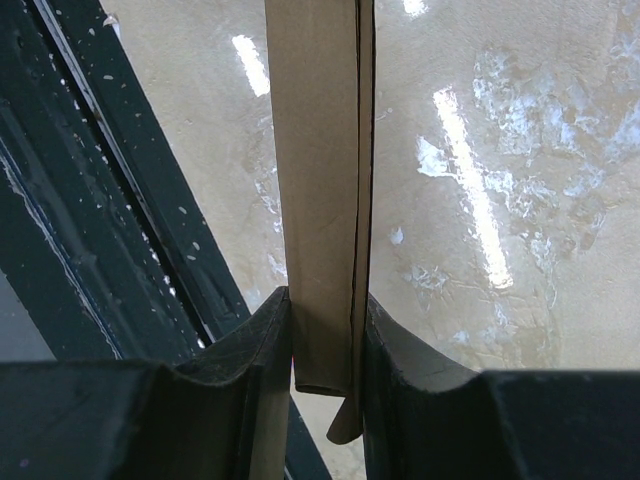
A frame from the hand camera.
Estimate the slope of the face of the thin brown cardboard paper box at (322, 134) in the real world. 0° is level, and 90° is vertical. 5°
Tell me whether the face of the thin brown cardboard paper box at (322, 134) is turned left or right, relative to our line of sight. Left
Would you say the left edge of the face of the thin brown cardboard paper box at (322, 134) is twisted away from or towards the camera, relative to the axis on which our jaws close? Away from the camera
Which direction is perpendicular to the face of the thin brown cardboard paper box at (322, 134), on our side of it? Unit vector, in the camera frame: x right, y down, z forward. (-0.17, 0.33, -0.93)
